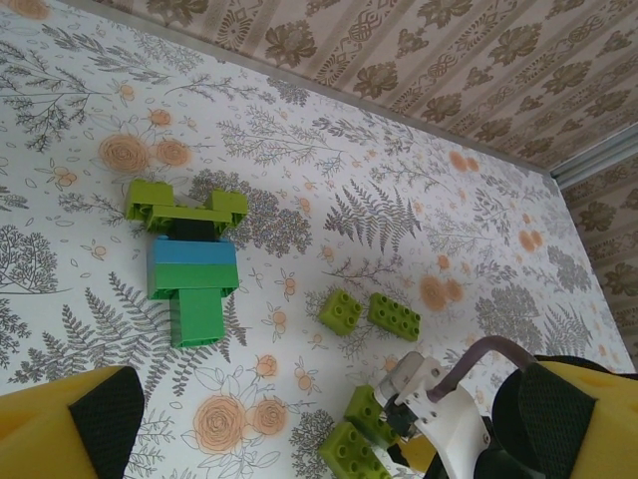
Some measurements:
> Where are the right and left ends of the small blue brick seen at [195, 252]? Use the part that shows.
[236, 254] and [151, 251]
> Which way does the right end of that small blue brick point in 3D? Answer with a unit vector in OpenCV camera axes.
[0.84, 0.05, 0.54]
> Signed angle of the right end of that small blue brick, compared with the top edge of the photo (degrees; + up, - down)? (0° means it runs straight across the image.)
-2
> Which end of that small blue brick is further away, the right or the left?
Right
